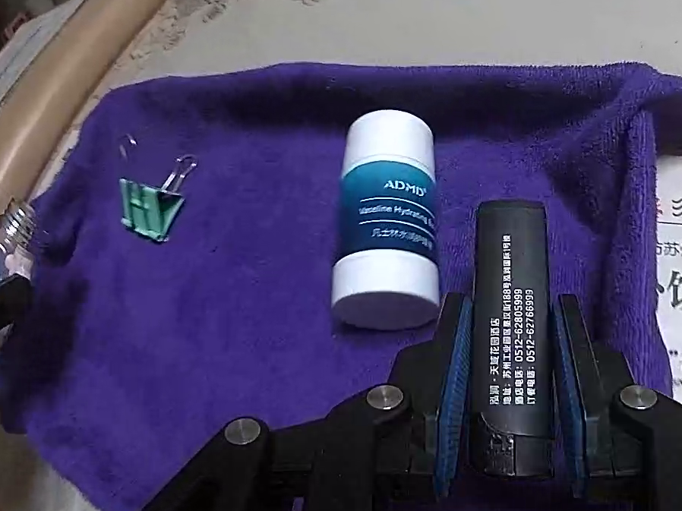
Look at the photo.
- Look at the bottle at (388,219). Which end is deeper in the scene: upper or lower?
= the upper end
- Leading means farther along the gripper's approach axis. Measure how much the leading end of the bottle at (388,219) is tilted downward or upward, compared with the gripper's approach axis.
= 42° upward
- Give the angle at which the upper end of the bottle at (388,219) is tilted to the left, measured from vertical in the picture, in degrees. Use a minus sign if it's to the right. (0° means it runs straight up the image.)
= 0
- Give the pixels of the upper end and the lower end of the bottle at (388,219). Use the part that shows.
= (390,109) and (390,329)
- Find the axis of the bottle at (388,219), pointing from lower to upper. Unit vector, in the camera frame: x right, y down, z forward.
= x=0.04, y=-0.90, z=0.44
